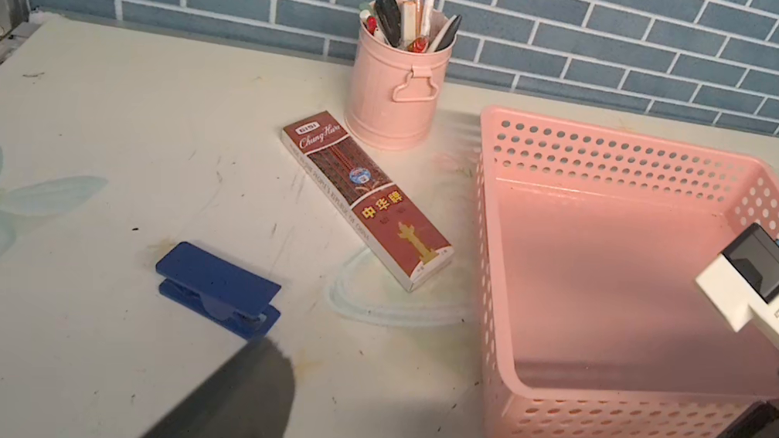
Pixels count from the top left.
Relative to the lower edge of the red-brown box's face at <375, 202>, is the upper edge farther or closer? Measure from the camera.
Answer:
farther
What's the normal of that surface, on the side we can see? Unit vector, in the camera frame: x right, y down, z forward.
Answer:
[0.11, -0.61, -0.78]
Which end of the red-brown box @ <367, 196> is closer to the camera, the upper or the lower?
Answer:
lower
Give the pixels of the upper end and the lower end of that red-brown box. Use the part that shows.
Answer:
<298, 114> and <436, 277>
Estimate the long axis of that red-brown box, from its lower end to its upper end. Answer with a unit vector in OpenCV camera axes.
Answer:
[-0.61, -0.66, 0.43]
